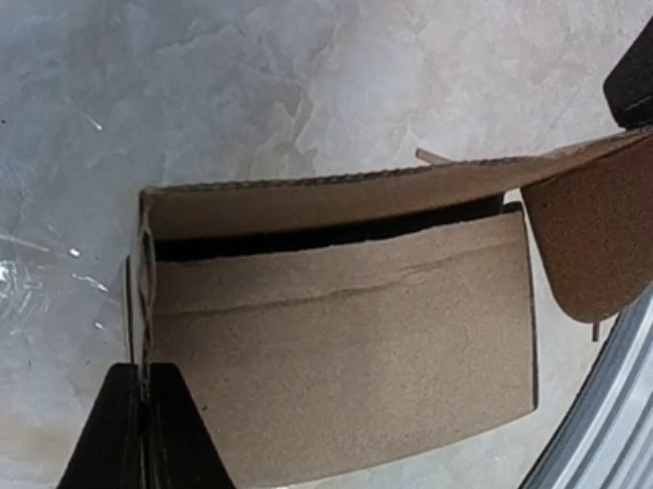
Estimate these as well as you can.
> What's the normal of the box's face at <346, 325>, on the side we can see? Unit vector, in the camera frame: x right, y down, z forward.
[0.33, -0.06, -0.94]
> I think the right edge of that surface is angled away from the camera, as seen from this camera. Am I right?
yep
